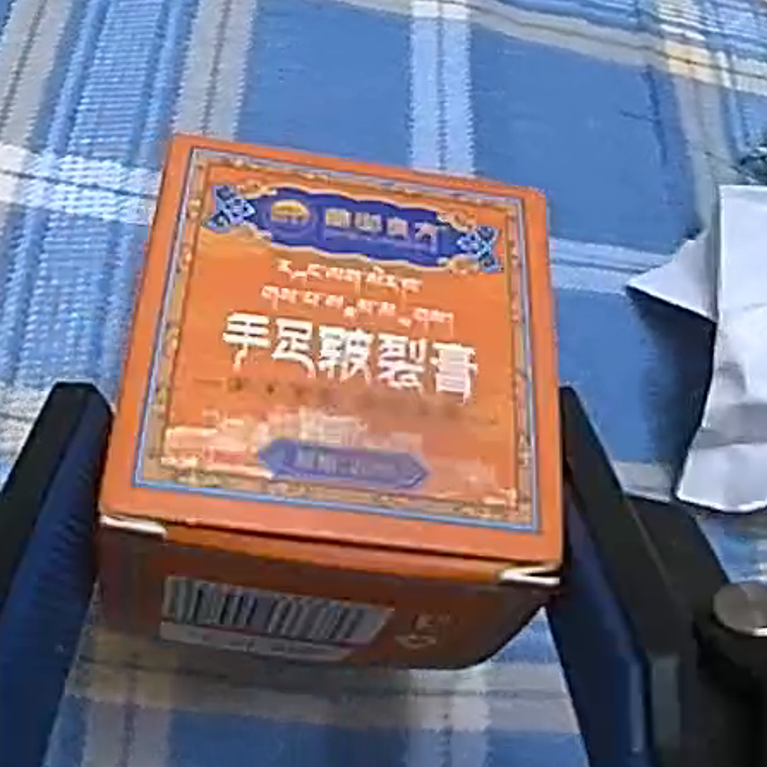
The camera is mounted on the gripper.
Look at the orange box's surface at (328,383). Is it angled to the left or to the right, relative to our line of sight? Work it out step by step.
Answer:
Normal (right, down, forward): x=0.18, y=-0.37, z=-0.91
Result: to the right
